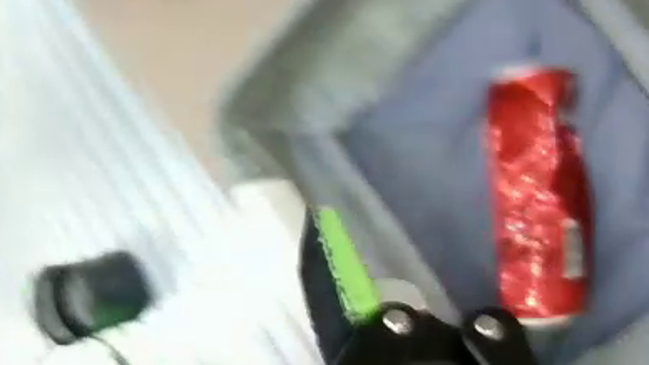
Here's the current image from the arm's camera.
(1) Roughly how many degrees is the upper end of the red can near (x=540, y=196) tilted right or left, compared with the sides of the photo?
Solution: 6° left
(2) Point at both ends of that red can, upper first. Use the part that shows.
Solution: (x=521, y=68) and (x=547, y=325)
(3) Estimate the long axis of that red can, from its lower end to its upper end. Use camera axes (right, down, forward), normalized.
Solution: [-0.15, -0.99, -0.05]
